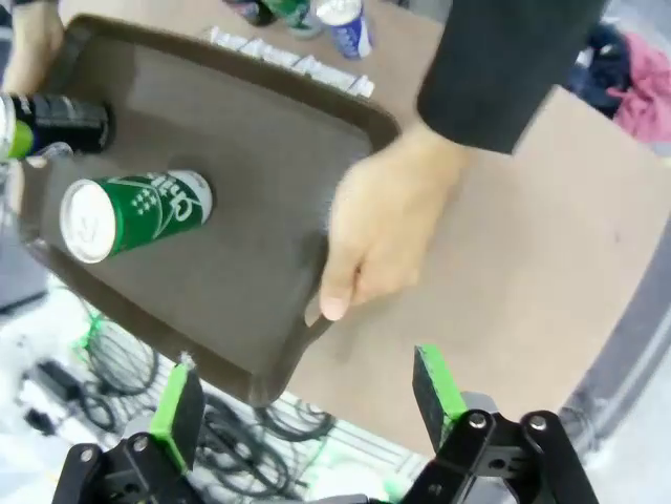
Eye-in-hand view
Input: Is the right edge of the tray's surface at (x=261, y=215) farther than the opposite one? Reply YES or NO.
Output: NO
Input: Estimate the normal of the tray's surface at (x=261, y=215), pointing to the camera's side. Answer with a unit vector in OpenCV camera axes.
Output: [-0.12, 0.20, -0.97]
